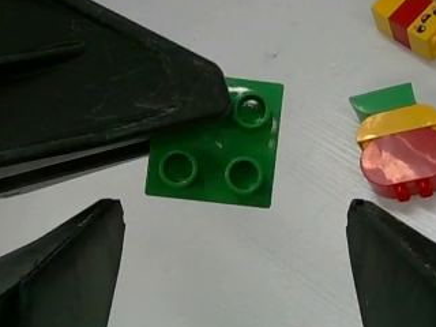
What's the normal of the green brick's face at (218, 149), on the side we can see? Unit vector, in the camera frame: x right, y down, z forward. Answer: x=0.06, y=0.06, z=-1.00
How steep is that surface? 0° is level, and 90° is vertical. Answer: 38°
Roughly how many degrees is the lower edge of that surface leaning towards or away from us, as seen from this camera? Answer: 2° away
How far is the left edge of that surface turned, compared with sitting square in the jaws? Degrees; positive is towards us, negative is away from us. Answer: 6
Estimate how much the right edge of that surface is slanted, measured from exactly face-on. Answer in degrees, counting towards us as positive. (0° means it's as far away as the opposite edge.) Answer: -3
